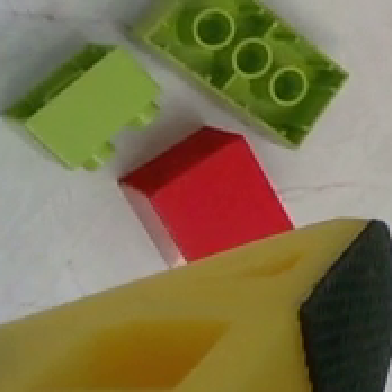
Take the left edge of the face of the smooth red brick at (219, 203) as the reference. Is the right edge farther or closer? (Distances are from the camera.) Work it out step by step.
Normal (right, down, forward): x=0.30, y=0.16, z=-0.94
Result: farther
